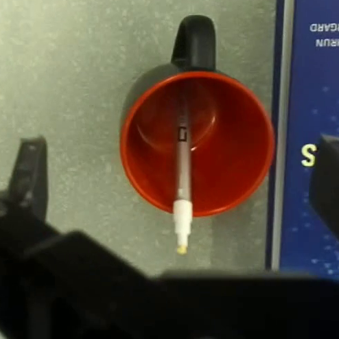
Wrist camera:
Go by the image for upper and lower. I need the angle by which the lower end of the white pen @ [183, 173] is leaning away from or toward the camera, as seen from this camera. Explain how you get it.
Ends: lower [182, 254]; upper [184, 97]
Axis, upper to lower (right, down, forward): (-0.04, 0.88, -0.48)
Result: 29° toward.
